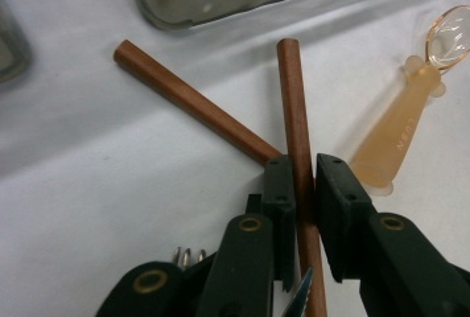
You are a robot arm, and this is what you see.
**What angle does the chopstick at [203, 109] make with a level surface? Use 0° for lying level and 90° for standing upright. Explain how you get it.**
Ends: right [275, 160]; left [117, 48]
Axis, left to right (right, down, forward): (0.82, 0.56, 0.15)
Up: (0.28, -0.16, -0.95)
Result: 0 degrees

